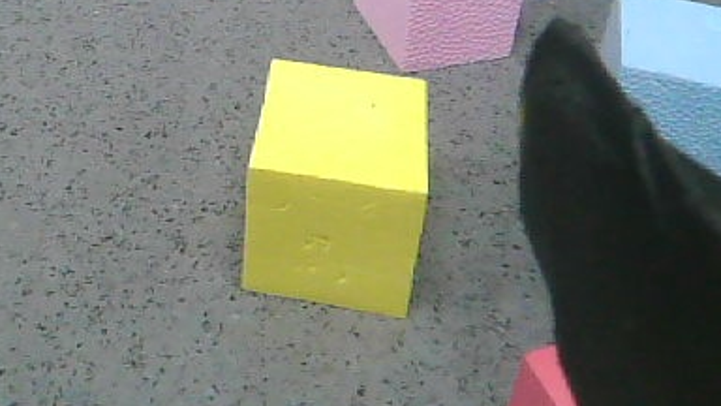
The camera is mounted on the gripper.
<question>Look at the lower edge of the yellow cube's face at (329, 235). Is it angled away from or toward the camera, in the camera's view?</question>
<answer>Away.</answer>
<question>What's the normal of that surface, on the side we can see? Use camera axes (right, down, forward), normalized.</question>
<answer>[-0.07, 0.71, -0.70]</answer>
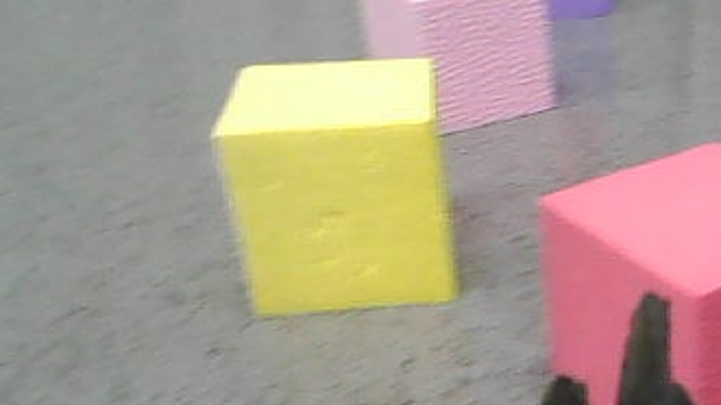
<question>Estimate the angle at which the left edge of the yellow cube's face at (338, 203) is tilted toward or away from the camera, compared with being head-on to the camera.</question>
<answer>5 deg away.</answer>
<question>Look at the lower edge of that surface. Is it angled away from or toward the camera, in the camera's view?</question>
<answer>Away.</answer>
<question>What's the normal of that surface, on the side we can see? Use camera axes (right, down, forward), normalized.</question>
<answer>[-0.06, 0.43, -0.90]</answer>
